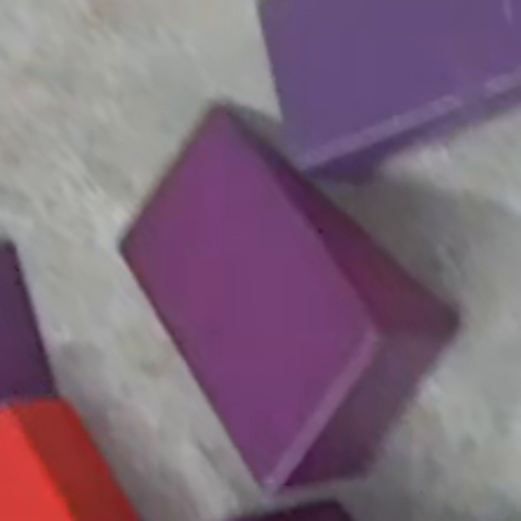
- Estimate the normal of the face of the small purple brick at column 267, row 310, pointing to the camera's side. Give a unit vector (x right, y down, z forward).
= x=-0.63, y=0.04, z=-0.77
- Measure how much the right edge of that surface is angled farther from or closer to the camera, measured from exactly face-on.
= Closer by 39 degrees
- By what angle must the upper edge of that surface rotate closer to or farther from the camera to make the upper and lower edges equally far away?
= Turn it farther from the camera by 5 degrees
